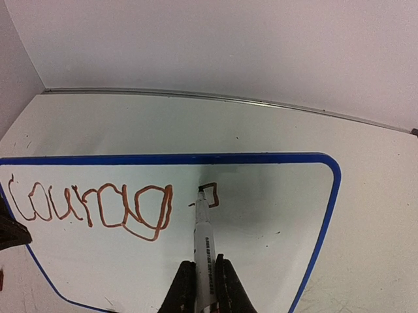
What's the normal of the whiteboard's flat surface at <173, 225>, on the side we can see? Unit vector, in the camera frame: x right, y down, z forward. [-0.05, 0.38, -0.93]
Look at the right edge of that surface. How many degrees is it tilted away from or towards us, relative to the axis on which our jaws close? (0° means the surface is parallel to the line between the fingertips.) 4° towards us.
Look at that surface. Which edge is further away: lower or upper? The lower edge.
